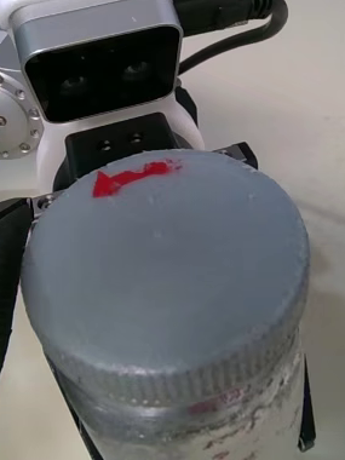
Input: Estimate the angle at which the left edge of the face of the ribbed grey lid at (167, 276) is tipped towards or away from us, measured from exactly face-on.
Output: away by 9°
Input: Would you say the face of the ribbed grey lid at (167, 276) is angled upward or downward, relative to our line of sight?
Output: up
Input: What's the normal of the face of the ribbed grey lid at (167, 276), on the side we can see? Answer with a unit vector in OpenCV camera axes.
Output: [-0.12, -0.63, -0.77]
